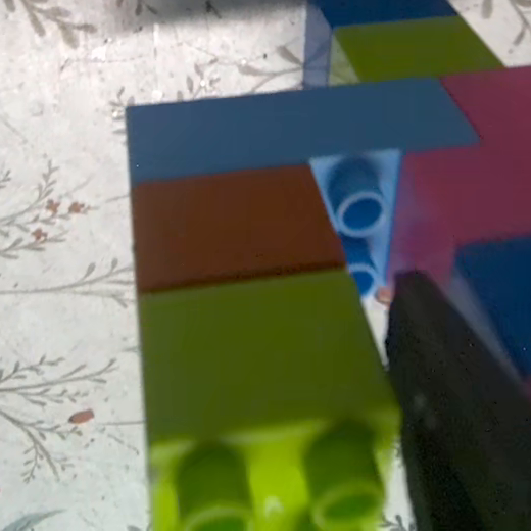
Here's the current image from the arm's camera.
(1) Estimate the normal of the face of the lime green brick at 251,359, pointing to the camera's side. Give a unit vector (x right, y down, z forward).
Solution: x=0.05, y=-0.62, z=-0.78
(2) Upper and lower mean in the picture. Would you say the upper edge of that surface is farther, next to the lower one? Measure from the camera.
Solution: yes
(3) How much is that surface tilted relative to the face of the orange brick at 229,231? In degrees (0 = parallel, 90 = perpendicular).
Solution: 0°
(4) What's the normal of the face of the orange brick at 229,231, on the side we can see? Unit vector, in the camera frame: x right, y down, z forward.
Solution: x=0.05, y=-0.62, z=-0.78
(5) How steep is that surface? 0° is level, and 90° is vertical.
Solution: 87°
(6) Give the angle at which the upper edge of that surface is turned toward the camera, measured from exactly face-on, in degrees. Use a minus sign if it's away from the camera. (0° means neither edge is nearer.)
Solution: -41
